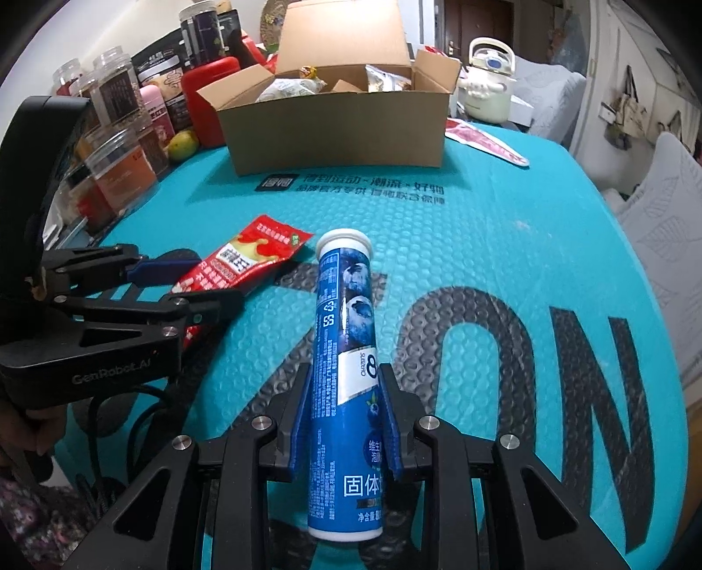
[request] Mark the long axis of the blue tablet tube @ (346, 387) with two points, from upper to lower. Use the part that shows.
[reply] (343, 228) and (348, 543)
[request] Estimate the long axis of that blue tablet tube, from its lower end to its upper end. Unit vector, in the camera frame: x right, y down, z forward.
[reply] x=-0.03, y=-0.79, z=0.61
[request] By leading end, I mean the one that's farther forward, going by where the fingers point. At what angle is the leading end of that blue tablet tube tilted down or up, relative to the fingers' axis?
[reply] 40 deg up
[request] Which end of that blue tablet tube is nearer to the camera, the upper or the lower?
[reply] Lower
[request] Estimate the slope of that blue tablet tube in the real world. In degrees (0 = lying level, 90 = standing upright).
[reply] 2 deg
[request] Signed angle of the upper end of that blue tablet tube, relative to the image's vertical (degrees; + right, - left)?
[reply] -1
